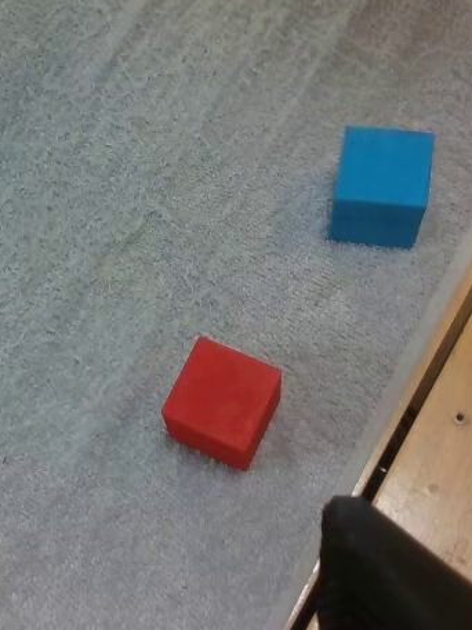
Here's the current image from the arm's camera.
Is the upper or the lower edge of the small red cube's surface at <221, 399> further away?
The upper edge
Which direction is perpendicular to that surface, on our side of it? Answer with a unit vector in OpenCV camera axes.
(-0.04, -0.39, -0.92)
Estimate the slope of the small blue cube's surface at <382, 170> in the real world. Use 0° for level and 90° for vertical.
3°
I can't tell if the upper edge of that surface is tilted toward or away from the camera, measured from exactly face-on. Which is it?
Away from the camera
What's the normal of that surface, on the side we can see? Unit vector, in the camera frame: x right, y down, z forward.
(-0.07, -0.34, -0.94)
